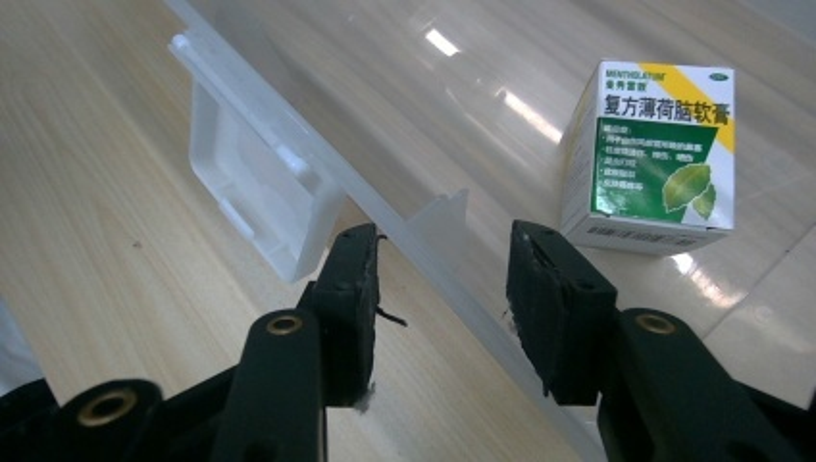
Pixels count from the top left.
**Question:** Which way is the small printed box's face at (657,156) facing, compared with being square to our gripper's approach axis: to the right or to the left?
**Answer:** to the left

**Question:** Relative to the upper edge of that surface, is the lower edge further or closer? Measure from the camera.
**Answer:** closer

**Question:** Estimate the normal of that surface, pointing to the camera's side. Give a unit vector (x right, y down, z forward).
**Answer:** (-0.12, -0.25, -0.96)

